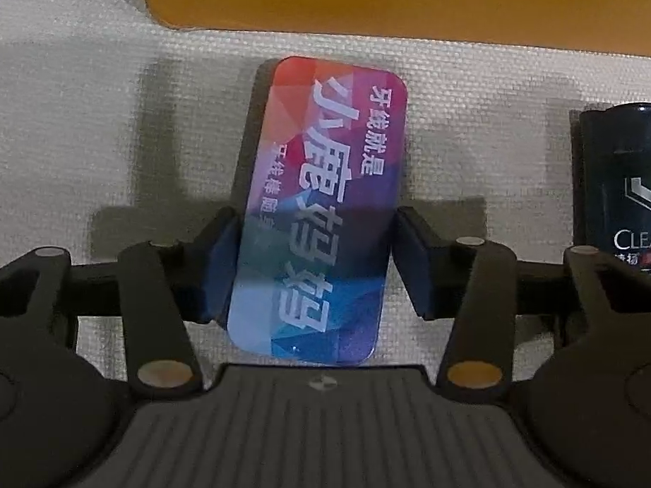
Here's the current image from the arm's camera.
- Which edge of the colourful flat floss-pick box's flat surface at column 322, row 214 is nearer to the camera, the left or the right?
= the left edge
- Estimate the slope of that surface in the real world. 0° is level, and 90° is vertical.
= 5°
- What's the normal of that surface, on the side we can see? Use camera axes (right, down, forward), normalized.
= [0.16, -0.05, -0.99]
